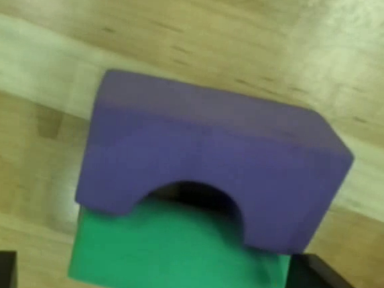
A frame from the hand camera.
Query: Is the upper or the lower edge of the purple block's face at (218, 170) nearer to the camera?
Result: upper
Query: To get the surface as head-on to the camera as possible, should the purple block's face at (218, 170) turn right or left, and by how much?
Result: turn it 7° left
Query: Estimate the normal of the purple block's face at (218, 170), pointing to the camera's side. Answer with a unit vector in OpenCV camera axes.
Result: x=0.07, y=0.43, z=-0.90
